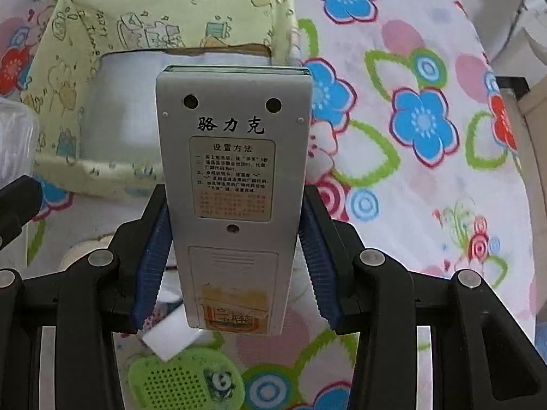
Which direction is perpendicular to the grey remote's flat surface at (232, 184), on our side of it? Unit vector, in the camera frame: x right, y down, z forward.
(0.00, 0.56, -0.83)
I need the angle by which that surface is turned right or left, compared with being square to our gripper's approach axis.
6° left
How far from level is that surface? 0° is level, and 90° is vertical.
43°
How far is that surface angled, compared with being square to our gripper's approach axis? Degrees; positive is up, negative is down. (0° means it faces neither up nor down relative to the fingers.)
-3
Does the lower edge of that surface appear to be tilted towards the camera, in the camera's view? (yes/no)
no
